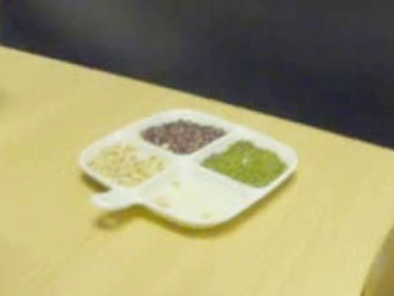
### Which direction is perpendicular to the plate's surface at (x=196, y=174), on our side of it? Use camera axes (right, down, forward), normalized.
[0.08, -0.87, -0.49]

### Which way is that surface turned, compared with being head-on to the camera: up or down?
Up

